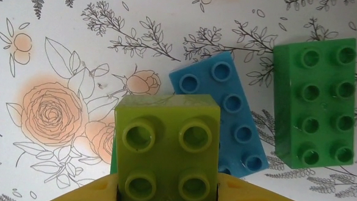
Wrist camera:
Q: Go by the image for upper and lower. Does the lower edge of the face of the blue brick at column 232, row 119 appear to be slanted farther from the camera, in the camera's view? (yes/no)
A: yes
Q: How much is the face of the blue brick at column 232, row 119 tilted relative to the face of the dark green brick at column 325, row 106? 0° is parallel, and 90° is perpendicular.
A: 2°
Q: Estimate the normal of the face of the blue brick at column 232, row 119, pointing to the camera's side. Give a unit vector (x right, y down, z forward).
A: (0.06, 0.15, -0.99)
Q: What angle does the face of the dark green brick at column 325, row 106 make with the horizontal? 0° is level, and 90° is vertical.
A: 1°
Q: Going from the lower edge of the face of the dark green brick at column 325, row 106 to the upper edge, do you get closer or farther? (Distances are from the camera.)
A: closer
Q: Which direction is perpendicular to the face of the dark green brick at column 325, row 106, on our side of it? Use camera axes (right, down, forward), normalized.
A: (0.04, 0.19, -0.98)
